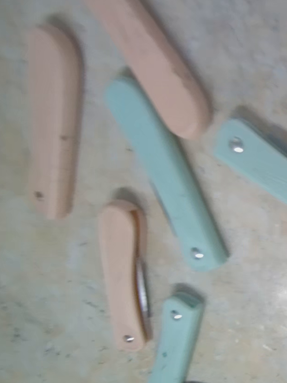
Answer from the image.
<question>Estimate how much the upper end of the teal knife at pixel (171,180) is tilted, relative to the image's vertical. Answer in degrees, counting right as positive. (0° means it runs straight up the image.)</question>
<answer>-26</answer>
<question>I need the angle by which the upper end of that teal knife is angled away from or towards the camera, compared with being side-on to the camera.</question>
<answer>6° away from the camera</answer>
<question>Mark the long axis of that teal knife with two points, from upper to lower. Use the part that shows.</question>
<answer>(121,76) and (213,269)</answer>
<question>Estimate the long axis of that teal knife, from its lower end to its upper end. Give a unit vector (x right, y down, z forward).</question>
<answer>(-0.39, -0.92, 0.09)</answer>
